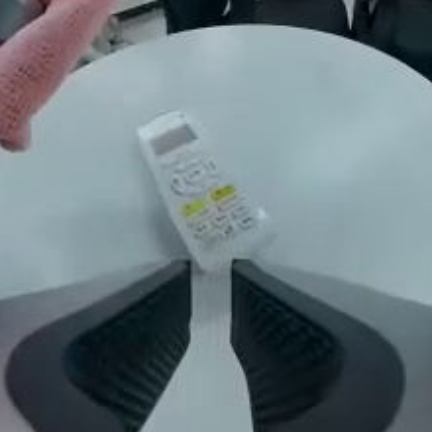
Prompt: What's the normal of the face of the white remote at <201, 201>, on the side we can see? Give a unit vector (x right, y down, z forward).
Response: x=-0.18, y=-0.54, z=-0.82

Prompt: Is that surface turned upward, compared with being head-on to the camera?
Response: Yes

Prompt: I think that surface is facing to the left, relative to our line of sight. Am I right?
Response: Yes

